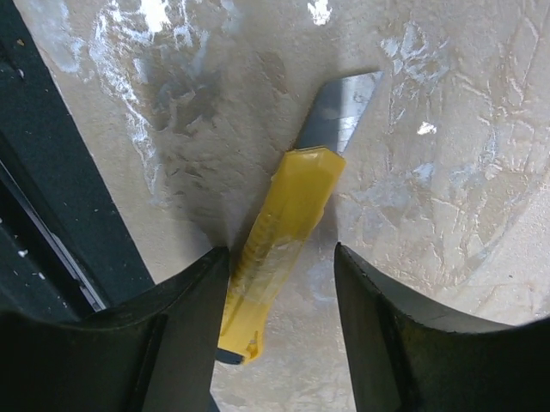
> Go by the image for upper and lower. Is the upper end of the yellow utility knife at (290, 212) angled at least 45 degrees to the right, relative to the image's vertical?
No
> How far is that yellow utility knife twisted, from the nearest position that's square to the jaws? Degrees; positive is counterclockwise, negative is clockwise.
-24
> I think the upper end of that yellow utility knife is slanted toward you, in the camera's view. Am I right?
Yes
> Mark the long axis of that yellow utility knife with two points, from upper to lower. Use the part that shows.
(356, 61) and (223, 361)
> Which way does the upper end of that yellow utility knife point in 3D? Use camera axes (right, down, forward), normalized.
x=0.36, y=-0.86, z=-0.37
